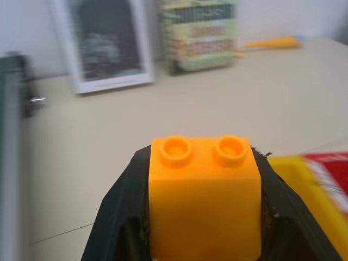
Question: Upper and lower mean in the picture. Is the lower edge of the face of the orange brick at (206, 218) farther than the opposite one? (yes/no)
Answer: Yes

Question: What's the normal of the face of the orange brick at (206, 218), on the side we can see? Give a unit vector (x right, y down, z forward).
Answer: x=0.00, y=0.13, z=-0.99

